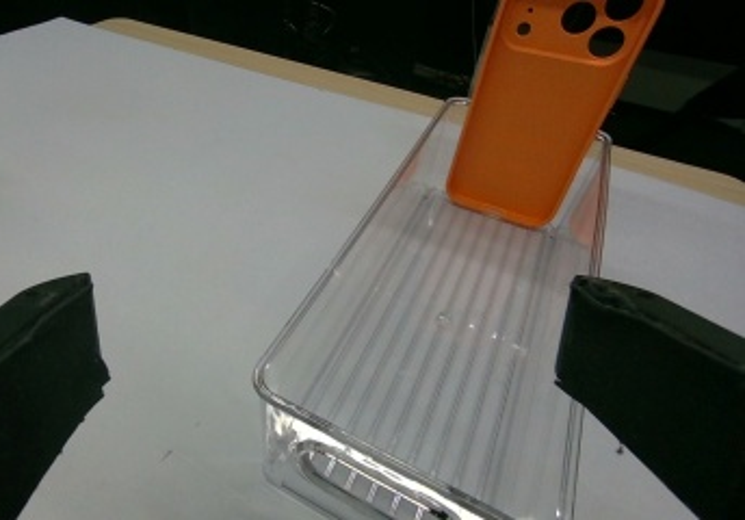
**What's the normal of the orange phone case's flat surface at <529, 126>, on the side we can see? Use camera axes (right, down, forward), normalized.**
[-0.35, 0.53, -0.78]

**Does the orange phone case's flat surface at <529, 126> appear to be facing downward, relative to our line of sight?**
Yep

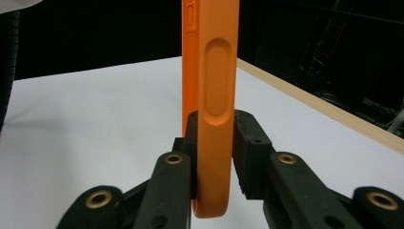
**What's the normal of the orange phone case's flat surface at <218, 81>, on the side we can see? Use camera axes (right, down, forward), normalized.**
[0.04, 0.24, -0.97]

